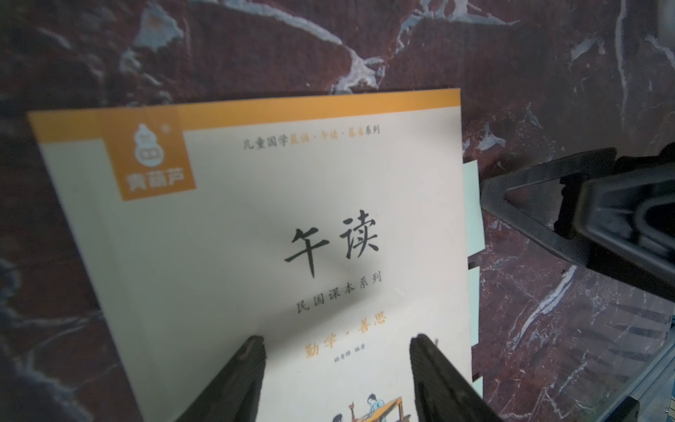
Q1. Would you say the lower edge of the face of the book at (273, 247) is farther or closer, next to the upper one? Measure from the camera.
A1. farther

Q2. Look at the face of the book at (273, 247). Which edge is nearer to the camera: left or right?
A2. the left edge

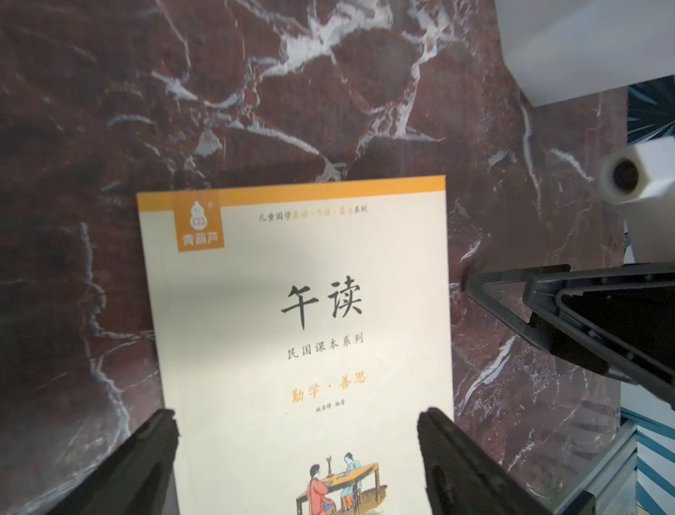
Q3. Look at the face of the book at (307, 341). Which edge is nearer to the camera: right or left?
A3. the left edge

